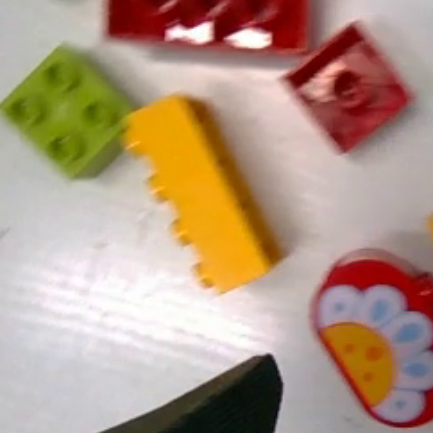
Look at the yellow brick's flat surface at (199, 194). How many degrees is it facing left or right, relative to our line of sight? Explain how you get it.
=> Normal (right, down, forward): x=-0.28, y=0.10, z=-0.95
Result: 18 deg left
